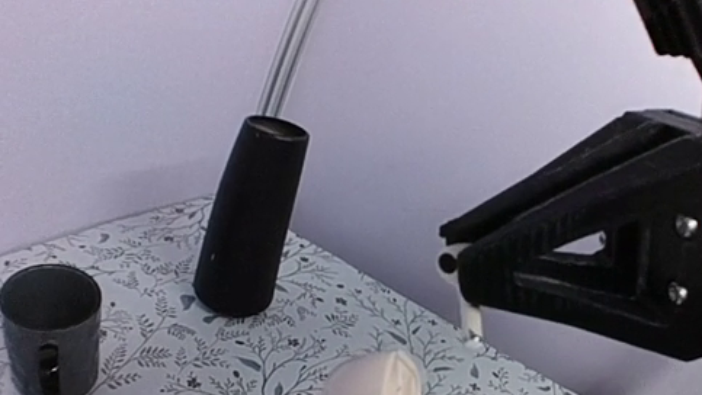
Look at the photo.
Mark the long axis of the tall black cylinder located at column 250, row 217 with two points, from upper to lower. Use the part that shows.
column 277, row 118 and column 230, row 316

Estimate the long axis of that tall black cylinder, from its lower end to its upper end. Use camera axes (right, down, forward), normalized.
x=0.30, y=-0.91, z=-0.29

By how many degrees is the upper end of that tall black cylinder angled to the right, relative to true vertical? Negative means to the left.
-1

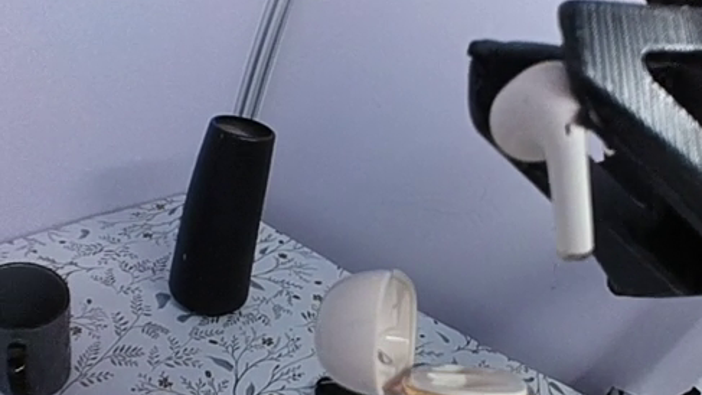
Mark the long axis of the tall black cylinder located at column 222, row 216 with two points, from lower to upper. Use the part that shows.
column 203, row 314 and column 247, row 118

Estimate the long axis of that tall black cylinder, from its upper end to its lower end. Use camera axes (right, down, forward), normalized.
x=-0.31, y=0.90, z=0.31

